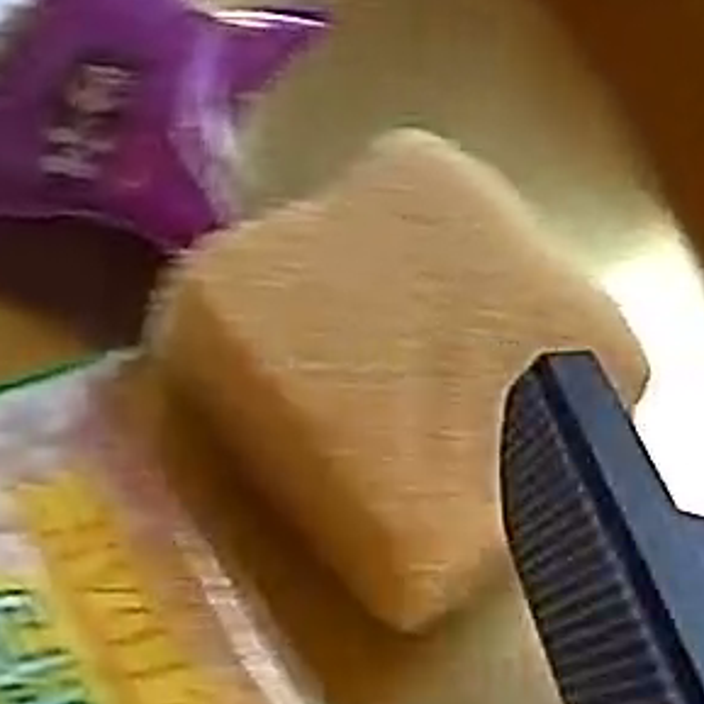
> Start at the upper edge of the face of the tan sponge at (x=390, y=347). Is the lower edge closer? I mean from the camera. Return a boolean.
true
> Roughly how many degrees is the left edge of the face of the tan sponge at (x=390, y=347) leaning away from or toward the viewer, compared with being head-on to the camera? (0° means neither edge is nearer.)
10 degrees toward
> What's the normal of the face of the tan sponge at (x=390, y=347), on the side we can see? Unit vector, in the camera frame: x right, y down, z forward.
x=0.12, y=-0.56, z=-0.82
